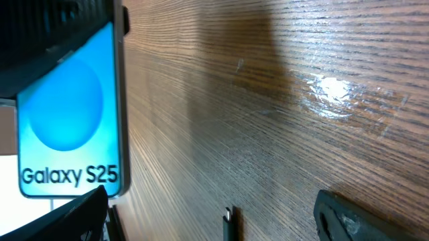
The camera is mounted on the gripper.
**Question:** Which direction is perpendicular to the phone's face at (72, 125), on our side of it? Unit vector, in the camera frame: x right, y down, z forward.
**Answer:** [-0.19, 0.00, -0.98]

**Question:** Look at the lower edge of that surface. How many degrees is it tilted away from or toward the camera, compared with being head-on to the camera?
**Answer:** Away from the camera by 2°.

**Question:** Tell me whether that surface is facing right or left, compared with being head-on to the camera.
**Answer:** Left.

